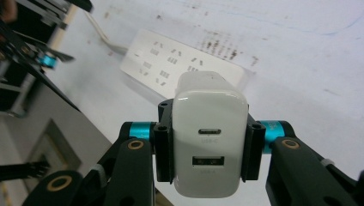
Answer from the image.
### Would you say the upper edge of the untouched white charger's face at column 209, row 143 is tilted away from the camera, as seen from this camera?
no

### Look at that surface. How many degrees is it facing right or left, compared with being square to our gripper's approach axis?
left by 2°

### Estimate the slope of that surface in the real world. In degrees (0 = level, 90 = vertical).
39°

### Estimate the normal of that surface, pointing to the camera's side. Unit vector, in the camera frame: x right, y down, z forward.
(-0.02, 0.29, -0.96)

